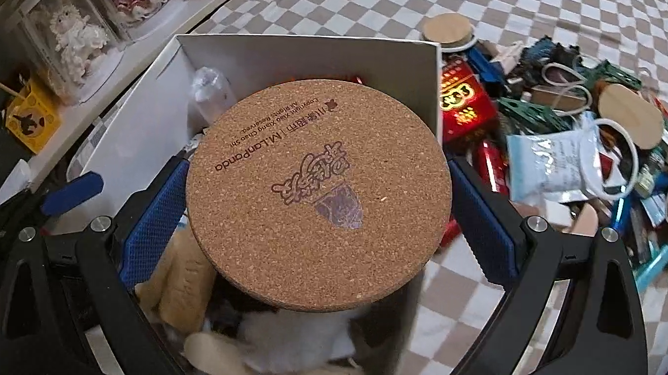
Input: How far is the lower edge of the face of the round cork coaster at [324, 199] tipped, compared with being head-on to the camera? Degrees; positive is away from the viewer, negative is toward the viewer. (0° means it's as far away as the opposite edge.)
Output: -23
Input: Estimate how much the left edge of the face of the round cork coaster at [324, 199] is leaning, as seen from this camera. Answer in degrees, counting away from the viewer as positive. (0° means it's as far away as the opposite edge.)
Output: 3
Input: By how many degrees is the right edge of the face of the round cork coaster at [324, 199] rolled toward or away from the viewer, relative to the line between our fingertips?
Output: 4° toward
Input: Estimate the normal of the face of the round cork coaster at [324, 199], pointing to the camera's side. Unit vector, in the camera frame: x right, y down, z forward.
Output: x=-0.02, y=-0.43, z=-0.90
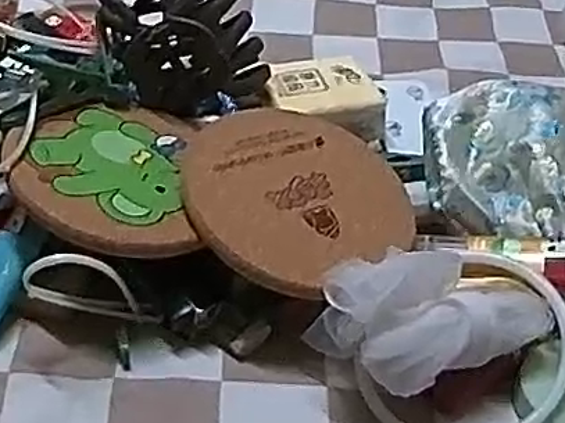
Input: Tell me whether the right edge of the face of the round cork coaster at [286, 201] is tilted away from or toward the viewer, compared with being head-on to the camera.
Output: away
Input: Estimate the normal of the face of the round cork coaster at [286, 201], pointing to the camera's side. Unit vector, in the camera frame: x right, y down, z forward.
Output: x=0.24, y=-0.73, z=-0.65
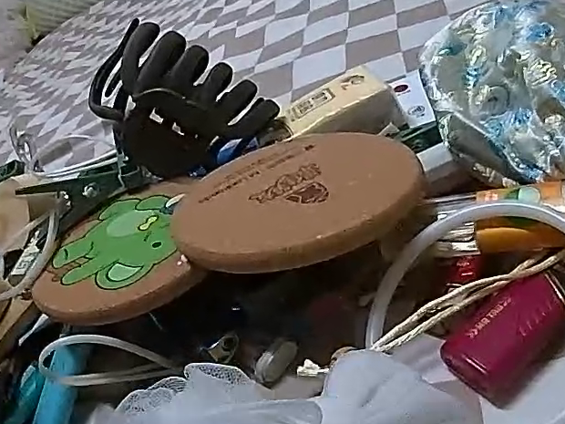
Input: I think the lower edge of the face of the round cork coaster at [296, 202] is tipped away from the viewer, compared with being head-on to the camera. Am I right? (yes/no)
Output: no
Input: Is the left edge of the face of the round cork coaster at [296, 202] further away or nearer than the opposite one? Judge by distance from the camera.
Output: further away
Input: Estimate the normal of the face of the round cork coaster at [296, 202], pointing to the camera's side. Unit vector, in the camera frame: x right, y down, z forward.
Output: x=-0.27, y=-0.84, z=-0.47
